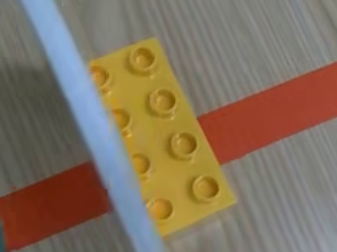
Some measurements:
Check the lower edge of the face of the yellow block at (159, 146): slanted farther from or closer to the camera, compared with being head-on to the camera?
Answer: closer
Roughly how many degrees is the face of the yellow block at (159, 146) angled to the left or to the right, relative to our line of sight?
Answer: 0°
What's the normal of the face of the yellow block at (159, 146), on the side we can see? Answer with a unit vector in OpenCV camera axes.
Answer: [0.01, -0.33, -0.95]
